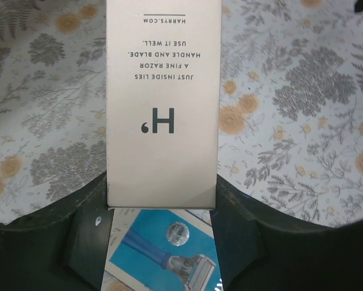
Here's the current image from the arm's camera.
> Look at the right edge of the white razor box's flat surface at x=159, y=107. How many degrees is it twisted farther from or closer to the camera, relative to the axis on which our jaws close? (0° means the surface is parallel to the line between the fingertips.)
Farther from the camera by 1°.
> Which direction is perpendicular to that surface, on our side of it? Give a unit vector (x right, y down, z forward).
x=0.09, y=0.03, z=-1.00
